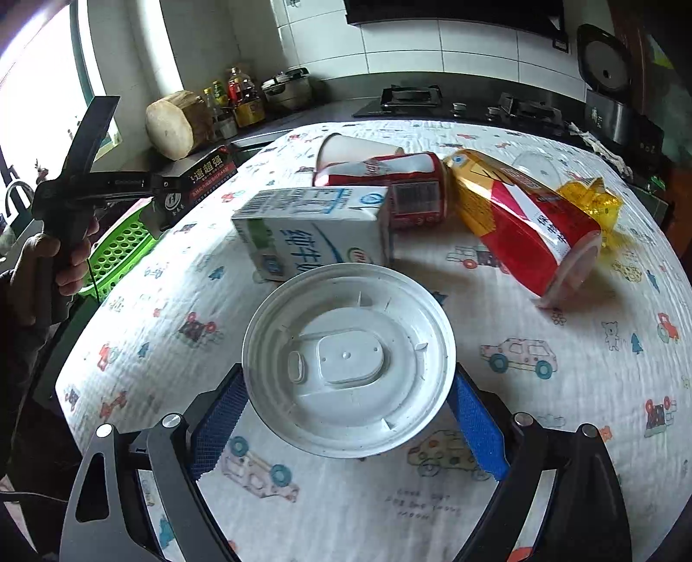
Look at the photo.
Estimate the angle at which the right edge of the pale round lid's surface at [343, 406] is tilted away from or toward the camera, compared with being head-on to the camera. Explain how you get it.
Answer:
Normal (right, down, forward): [-0.10, -0.62, -0.78]
Result: 6 deg toward
